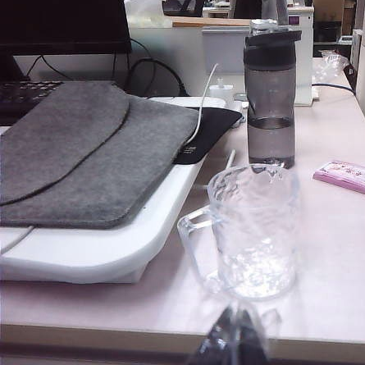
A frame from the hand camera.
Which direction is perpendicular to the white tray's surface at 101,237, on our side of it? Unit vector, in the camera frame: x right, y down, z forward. (-0.14, -0.87, -0.48)
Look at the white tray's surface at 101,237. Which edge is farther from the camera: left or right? Left.
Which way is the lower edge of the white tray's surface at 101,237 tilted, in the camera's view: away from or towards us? Towards.
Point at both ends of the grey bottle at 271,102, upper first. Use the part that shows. 270,31 and 271,167
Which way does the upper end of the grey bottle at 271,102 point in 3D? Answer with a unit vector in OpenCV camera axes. (-0.12, -0.87, -0.47)
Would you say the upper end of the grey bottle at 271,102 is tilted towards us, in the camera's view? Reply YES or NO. YES
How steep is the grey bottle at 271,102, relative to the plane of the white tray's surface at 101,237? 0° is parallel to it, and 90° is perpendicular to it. 89°.
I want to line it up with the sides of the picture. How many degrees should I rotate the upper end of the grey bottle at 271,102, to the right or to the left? 0°.
